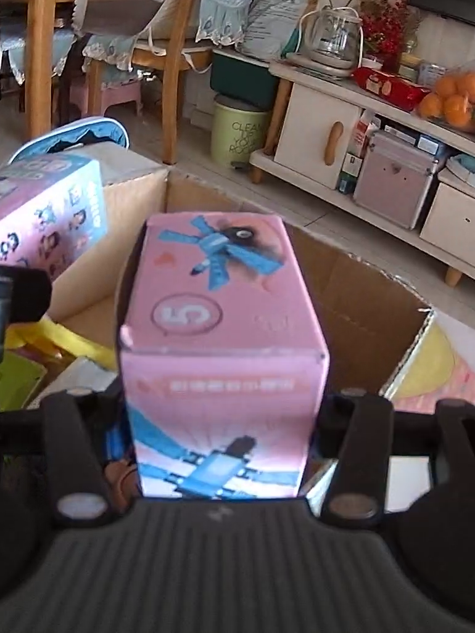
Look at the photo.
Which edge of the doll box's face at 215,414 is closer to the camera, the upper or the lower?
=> The upper edge
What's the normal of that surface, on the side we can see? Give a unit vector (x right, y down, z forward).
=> [0.03, 0.54, -0.84]
